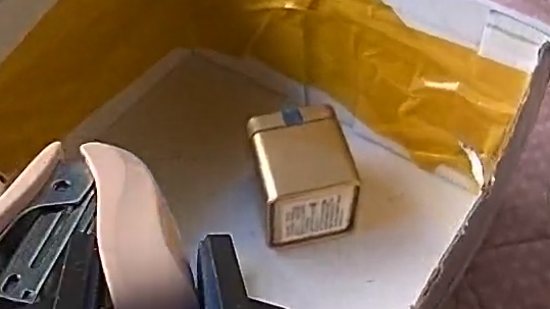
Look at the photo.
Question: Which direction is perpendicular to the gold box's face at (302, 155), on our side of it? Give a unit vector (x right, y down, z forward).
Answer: [-0.04, -0.59, -0.80]

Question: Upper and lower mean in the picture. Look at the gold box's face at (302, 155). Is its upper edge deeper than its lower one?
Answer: Yep

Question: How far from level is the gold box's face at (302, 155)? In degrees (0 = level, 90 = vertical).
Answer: 2°

